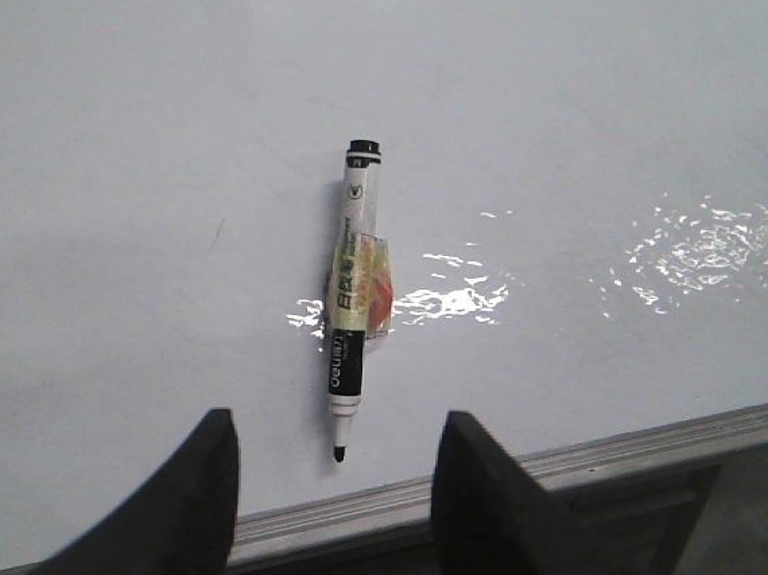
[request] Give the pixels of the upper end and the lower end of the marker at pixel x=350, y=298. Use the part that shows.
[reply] x=364, y=140 and x=337, y=461
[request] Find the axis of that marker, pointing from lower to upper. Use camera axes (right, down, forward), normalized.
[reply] [0.09, -1.00, -0.05]
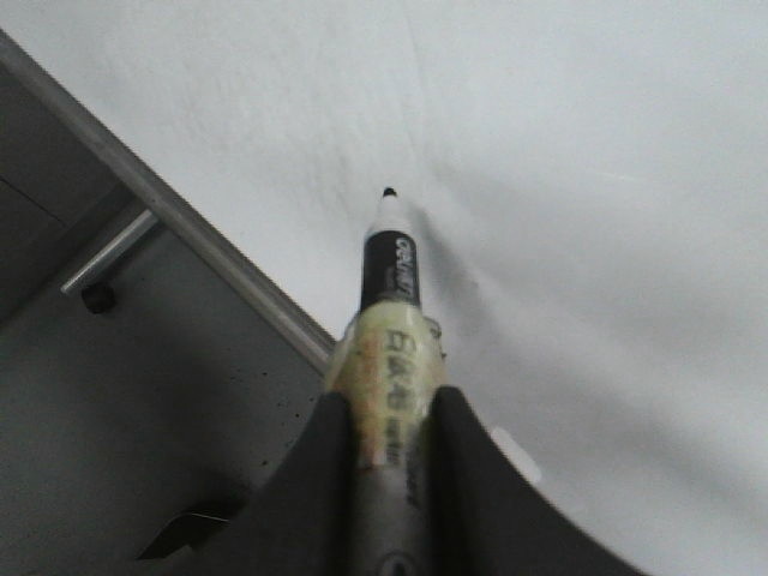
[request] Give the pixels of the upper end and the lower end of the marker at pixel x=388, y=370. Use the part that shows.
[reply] x=390, y=188 and x=385, y=575
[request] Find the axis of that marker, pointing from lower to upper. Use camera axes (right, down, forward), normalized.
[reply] [0.01, -0.63, 0.77]
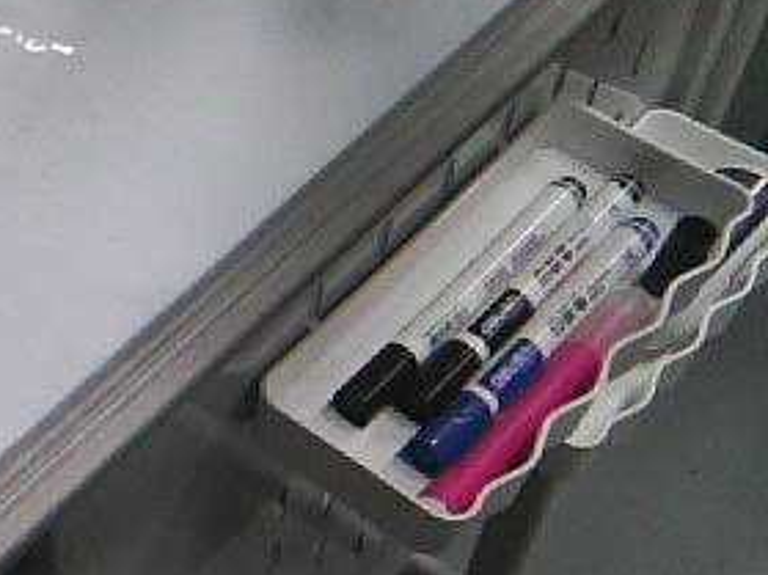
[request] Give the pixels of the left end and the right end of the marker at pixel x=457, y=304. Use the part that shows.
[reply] x=343, y=416 and x=580, y=181
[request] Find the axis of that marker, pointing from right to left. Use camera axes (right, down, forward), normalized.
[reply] [-0.55, 0.56, -0.62]
